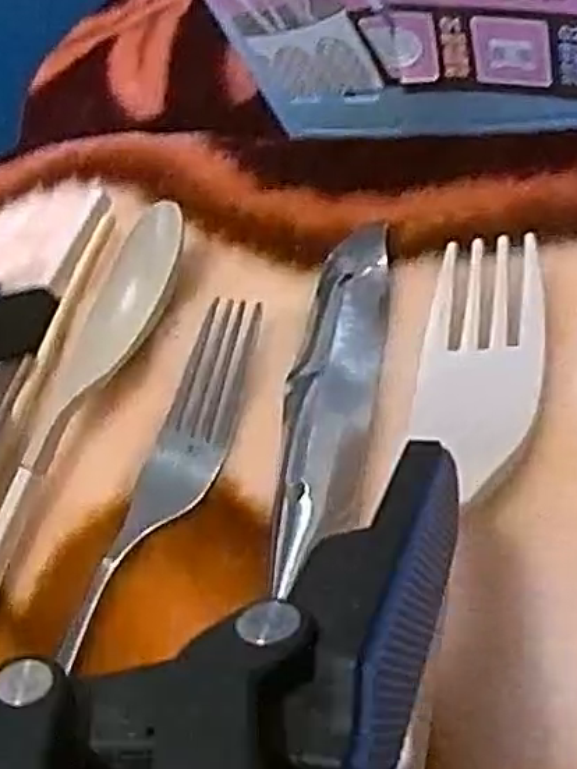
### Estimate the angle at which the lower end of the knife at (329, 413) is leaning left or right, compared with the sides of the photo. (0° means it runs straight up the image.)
Left by 11°

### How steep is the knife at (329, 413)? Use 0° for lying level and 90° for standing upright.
2°

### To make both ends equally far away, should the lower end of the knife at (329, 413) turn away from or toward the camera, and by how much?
Turn it away from the camera by 33°

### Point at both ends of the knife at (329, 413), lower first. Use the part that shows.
(295, 600) and (370, 227)

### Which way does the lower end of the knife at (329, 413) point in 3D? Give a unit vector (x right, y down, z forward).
(-0.21, 0.81, -0.54)

